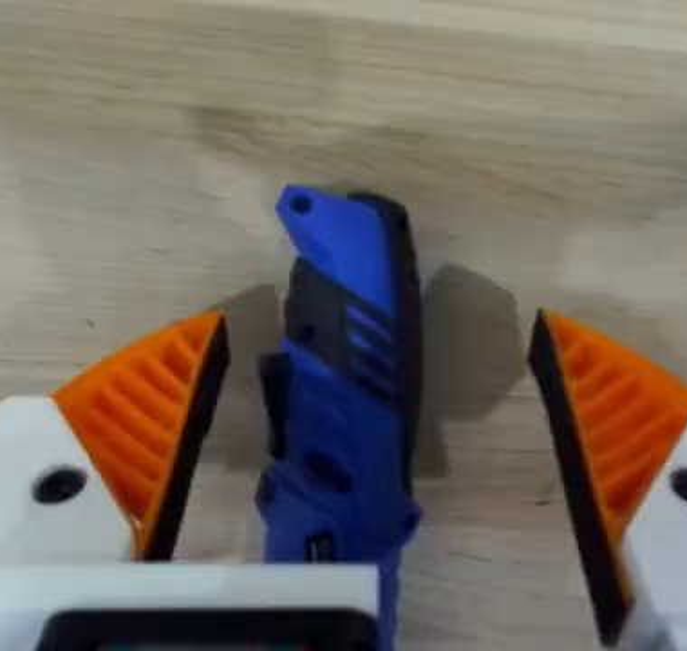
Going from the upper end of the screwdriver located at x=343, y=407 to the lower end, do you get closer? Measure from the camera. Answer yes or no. no
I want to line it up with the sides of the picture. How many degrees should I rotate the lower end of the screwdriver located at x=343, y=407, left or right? turn it 6° right
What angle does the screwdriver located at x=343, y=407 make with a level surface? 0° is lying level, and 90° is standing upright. 1°
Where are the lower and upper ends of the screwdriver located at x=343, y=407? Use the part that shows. x=317, y=648 and x=366, y=188
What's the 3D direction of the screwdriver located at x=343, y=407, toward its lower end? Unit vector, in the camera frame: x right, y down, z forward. x=-0.10, y=0.99, z=0.09
